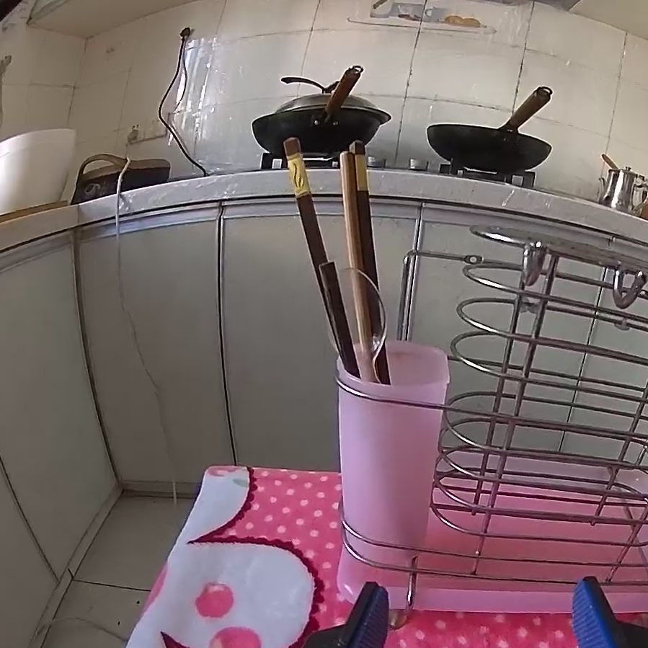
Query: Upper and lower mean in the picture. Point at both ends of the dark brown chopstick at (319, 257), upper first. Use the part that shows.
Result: (289, 138) and (355, 377)
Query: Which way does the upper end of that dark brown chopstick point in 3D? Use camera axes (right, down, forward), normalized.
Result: [-0.31, -0.95, -0.06]
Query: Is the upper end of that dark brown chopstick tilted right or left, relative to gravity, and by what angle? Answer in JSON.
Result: {"direction": "left", "degrees": 19}
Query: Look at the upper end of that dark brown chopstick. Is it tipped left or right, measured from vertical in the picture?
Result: left
